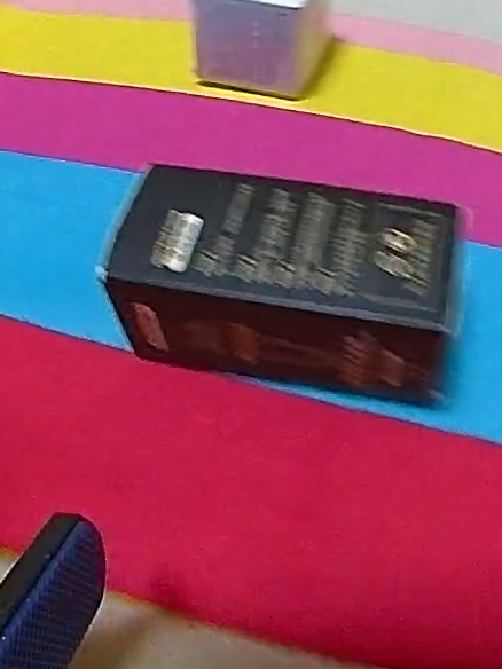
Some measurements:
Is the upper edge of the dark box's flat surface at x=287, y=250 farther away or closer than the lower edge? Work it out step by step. Normal (right, down, forward): [-0.10, -0.51, -0.85]
Result: Farther away.
